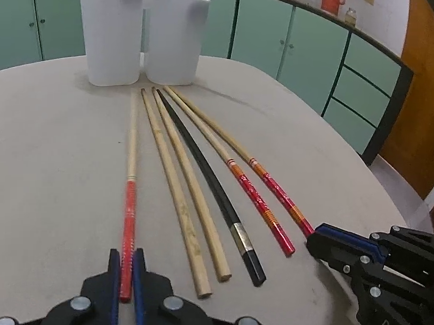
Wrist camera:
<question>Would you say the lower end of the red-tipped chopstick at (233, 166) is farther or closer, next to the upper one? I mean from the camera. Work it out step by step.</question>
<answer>Ends: lower (290, 255); upper (165, 86)
Axis, upper to lower (right, down, forward): (0.47, 0.64, -0.61)
Result: closer</answer>
